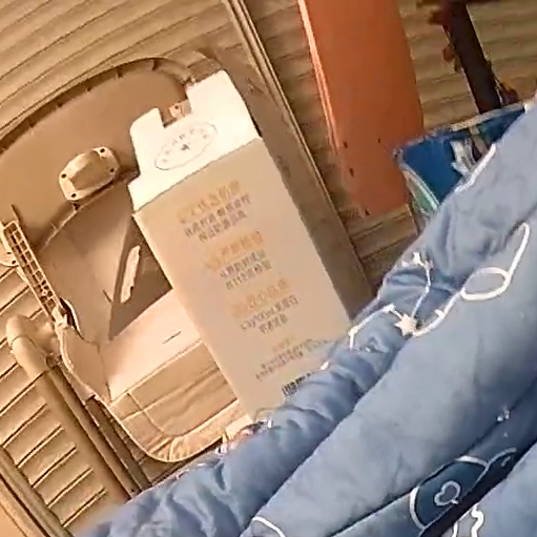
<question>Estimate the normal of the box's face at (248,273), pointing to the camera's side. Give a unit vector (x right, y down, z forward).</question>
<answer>x=-0.11, y=0.16, z=-0.98</answer>
